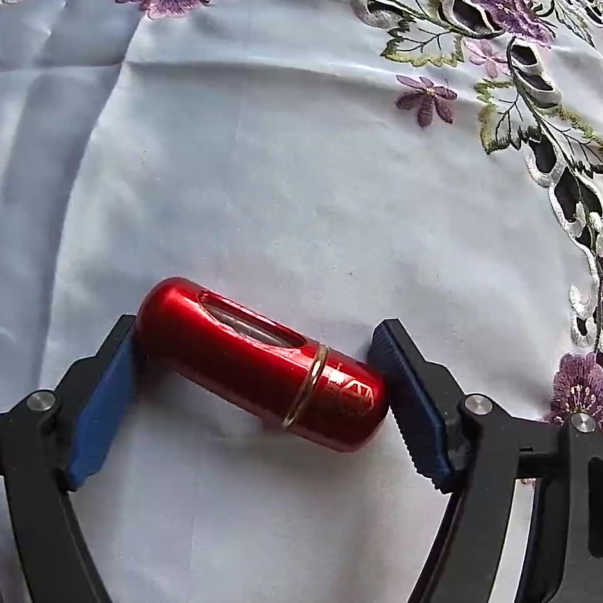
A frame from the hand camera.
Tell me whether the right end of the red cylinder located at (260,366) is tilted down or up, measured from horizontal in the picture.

Down.

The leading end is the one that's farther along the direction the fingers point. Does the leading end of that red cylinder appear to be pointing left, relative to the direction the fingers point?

Yep.

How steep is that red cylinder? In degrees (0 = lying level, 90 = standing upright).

2°.

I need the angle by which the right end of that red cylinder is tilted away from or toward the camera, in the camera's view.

0°.

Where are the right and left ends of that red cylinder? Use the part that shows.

(381,423) and (144,299)

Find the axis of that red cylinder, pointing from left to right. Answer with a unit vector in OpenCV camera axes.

x=0.89, y=0.46, z=0.02

